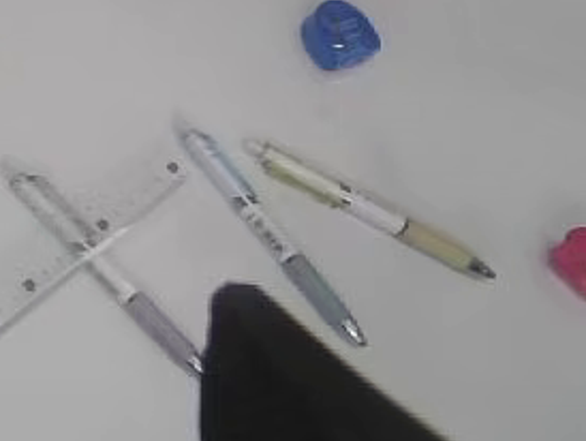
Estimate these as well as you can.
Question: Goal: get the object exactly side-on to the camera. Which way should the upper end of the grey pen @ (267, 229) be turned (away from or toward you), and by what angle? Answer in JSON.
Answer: {"turn": "none", "degrees": 0}

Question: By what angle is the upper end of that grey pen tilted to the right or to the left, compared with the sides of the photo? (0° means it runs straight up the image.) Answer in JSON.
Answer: {"direction": "left", "degrees": 39}

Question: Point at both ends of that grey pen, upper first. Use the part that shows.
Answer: (180, 121) and (361, 346)

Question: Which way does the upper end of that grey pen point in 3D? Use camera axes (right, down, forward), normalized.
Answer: x=-0.61, y=-0.79, z=-0.01

